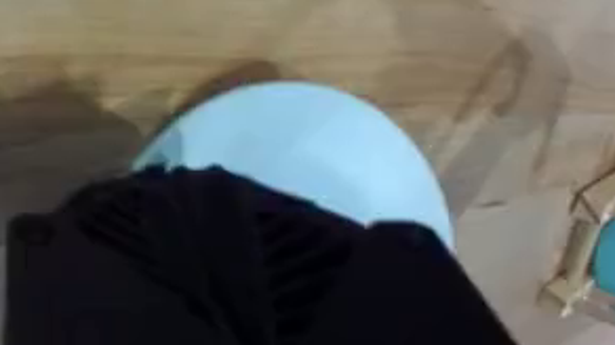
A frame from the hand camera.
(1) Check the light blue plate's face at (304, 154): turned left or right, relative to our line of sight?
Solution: right
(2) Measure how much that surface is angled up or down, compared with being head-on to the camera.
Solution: down by 8 degrees
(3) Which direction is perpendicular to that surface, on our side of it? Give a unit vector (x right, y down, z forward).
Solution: x=0.53, y=0.13, z=-0.84
